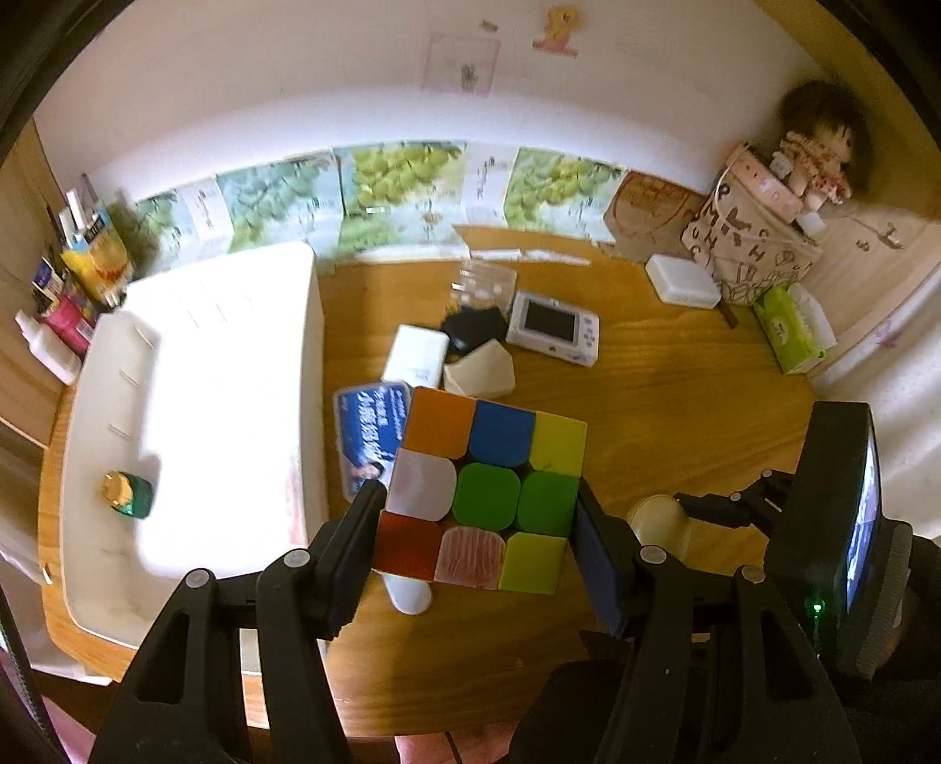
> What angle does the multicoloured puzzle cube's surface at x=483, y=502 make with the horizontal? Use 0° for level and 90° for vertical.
13°
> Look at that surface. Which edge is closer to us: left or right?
the left edge
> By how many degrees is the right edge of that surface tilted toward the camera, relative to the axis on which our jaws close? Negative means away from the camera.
-7
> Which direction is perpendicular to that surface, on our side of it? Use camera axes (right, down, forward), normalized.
x=0.14, y=-0.24, z=-0.96
